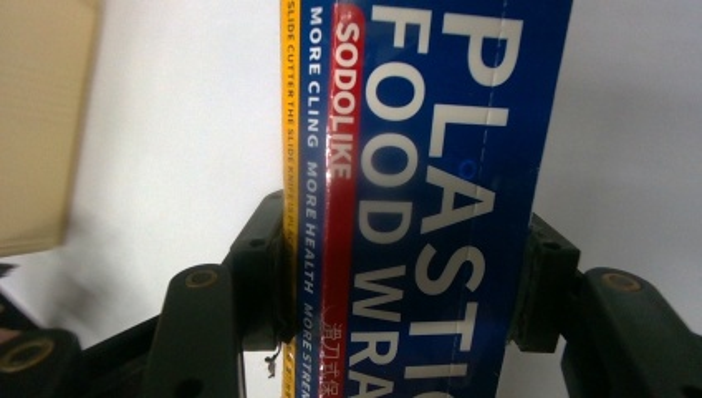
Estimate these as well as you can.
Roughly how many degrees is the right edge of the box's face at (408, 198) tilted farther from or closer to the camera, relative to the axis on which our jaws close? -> Farther from the camera by 3°
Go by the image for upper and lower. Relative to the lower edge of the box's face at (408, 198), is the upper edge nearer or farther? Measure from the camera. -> Nearer
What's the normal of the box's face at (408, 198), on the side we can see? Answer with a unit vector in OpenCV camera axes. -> (0.06, 0.24, -0.97)
